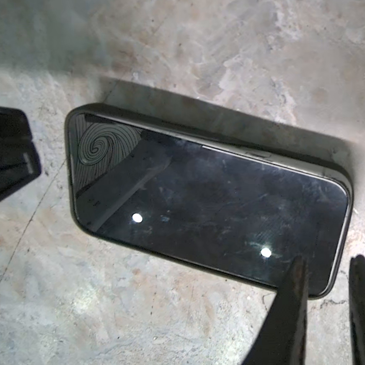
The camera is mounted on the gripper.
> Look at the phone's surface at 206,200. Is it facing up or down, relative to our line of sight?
Down.
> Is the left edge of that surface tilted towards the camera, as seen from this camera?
Nope.
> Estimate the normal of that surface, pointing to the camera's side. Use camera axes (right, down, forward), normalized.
x=-0.51, y=0.41, z=-0.76
